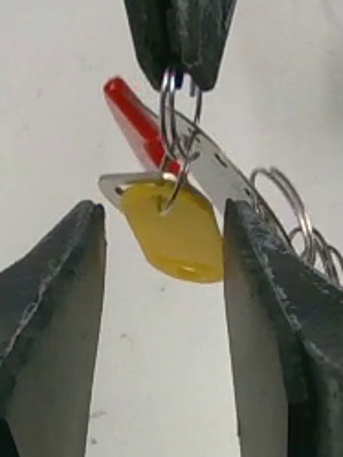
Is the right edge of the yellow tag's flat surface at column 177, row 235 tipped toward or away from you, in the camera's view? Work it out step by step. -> Normal (right, down, forward): x=-0.15, y=0.75, z=-0.65
Result: toward
